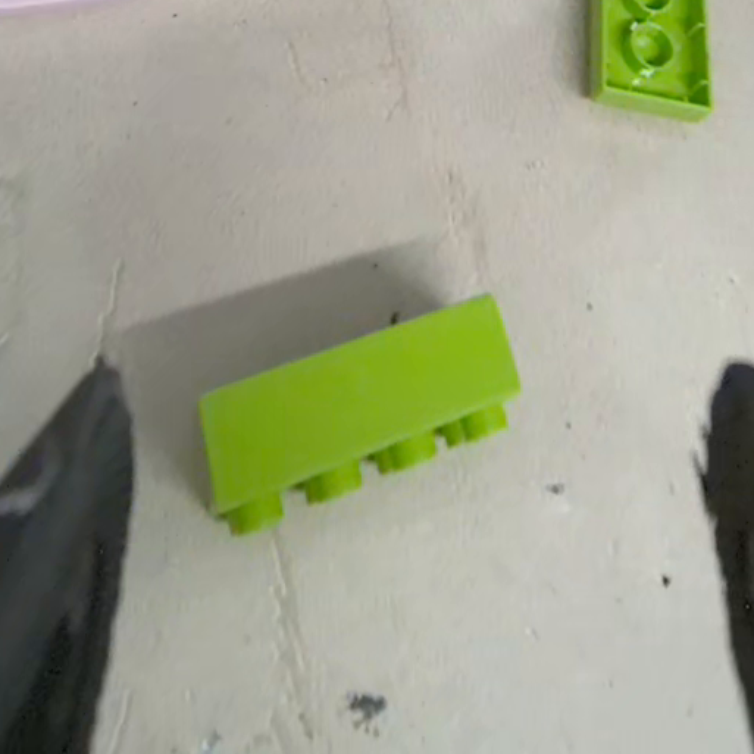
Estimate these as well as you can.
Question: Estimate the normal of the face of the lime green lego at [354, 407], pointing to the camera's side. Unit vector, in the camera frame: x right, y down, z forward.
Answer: (0.17, -0.12, -0.98)

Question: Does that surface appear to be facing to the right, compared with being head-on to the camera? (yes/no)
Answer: Yes

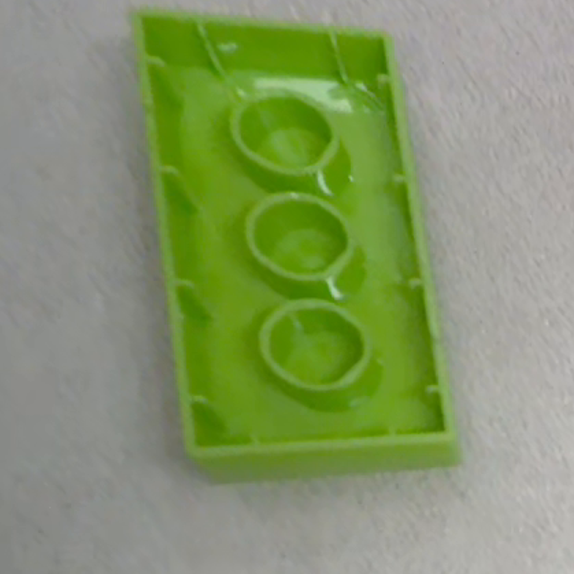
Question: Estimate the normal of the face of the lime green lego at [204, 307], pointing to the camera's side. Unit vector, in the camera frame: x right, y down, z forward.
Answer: (-0.22, -0.50, -0.84)

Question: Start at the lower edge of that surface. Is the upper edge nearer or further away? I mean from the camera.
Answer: Further away

